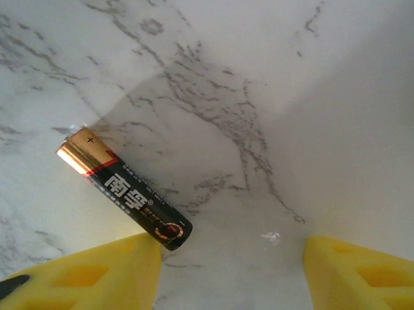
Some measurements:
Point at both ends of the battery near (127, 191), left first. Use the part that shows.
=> (68, 137) and (183, 242)
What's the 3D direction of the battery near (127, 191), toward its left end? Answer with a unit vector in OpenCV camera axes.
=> (-0.70, -0.70, -0.16)
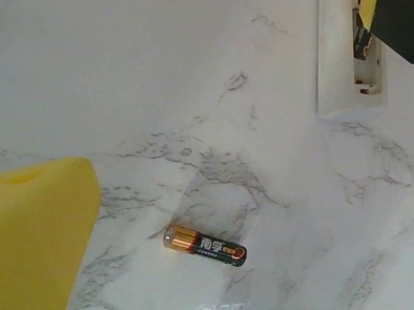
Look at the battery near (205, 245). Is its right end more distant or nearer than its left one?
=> more distant
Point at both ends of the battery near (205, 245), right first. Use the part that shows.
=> (246, 257) and (164, 233)
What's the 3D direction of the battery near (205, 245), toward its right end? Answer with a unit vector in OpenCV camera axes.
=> (0.84, 0.37, 0.40)
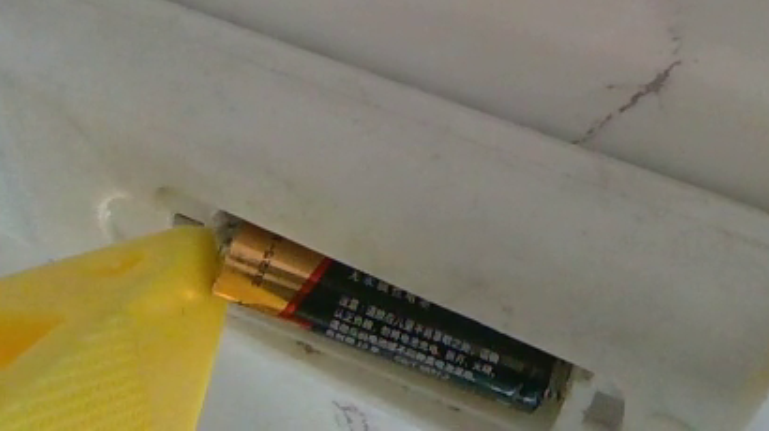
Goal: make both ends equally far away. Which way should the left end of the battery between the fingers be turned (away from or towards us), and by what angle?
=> turn it towards us by 2°
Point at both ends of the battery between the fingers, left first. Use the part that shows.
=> (208, 246) and (562, 393)
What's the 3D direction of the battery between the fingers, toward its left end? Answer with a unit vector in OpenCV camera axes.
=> (-0.92, -0.38, 0.08)
